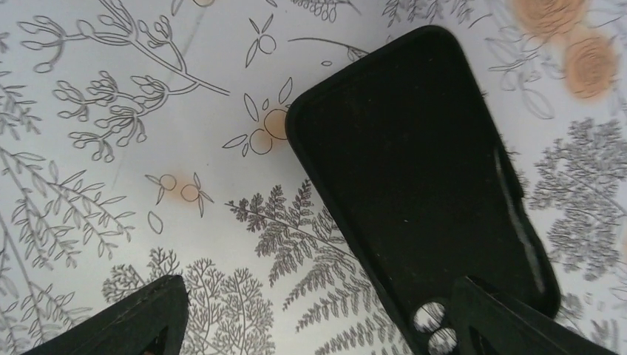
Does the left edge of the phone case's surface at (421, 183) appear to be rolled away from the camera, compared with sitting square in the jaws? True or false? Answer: false
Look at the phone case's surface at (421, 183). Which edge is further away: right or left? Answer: right
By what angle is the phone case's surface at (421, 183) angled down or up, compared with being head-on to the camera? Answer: down by 12°
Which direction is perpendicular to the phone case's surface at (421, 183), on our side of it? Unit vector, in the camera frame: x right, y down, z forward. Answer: (0.17, 0.17, -0.97)
